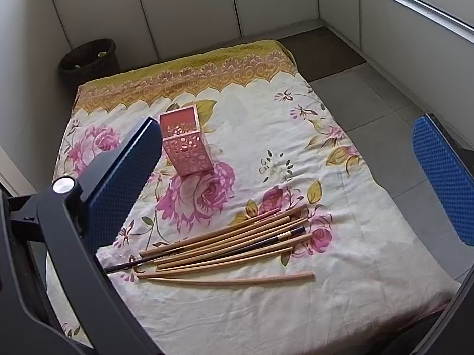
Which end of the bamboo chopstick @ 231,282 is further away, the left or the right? the left end
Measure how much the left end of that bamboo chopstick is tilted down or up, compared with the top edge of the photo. 1 deg down
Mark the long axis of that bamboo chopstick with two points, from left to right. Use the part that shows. 148,279 and 314,275
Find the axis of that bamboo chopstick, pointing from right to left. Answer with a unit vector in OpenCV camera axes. (-0.97, 0.12, 0.21)
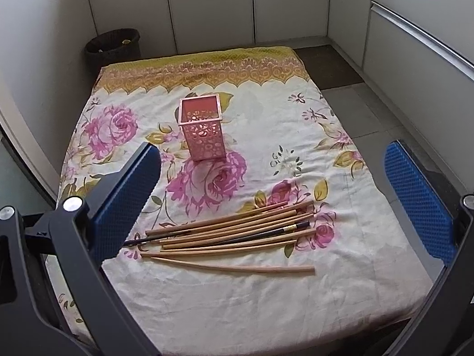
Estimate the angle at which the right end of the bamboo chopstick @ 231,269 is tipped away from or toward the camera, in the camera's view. 10 deg toward the camera
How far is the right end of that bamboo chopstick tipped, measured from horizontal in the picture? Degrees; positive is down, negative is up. 4
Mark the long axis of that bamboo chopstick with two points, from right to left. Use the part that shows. 314,268 and 148,257
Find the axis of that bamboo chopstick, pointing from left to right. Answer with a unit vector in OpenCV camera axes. (0.99, 0.01, -0.15)
